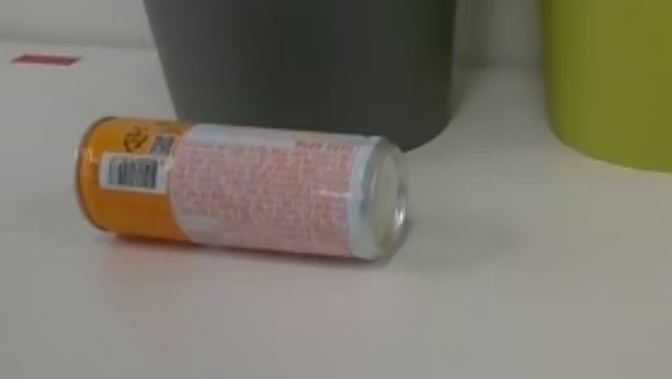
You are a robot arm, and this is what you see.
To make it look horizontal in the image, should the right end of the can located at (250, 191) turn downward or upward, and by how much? Turn it 6 degrees up
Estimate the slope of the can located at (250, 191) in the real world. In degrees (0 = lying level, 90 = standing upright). 1 degree
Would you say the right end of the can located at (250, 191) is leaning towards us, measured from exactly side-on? Yes
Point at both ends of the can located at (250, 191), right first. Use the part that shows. (407, 207) and (77, 173)
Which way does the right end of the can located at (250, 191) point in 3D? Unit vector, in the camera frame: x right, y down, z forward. x=0.93, y=0.09, z=-0.37
